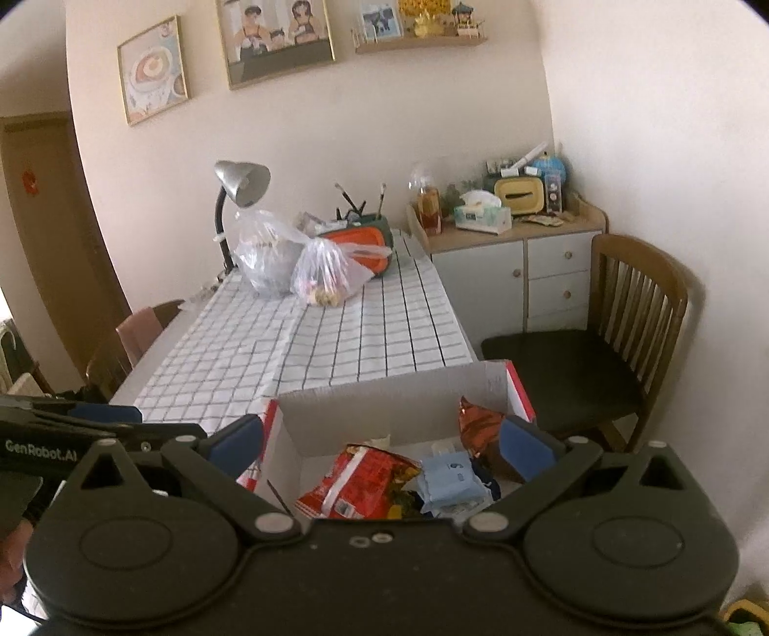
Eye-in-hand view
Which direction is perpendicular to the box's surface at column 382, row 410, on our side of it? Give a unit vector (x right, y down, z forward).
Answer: (0.02, 0.41, -0.91)
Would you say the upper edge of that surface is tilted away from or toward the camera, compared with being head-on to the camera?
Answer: Toward the camera.
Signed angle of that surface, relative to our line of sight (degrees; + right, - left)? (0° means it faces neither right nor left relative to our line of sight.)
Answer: 1
